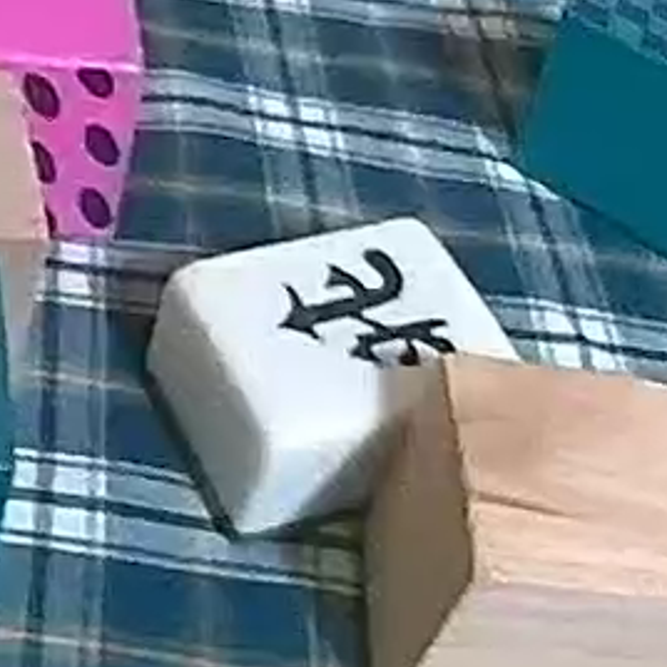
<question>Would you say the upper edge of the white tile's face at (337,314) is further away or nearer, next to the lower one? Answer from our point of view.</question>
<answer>further away</answer>
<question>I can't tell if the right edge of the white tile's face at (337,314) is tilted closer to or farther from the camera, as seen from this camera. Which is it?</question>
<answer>farther from the camera</answer>
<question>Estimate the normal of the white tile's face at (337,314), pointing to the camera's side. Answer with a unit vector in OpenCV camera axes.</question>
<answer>[0.28, -0.68, -0.68]</answer>
